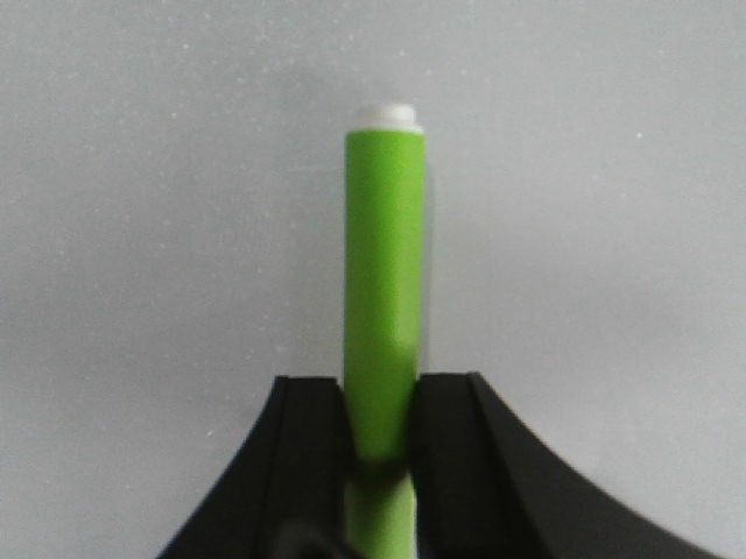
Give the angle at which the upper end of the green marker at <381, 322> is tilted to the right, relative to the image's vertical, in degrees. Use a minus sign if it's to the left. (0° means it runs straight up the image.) 1
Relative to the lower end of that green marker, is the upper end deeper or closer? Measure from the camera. closer
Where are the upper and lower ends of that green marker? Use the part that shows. <385, 105> and <377, 558>
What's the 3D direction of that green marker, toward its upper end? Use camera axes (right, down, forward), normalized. (0.02, -0.98, -0.20)
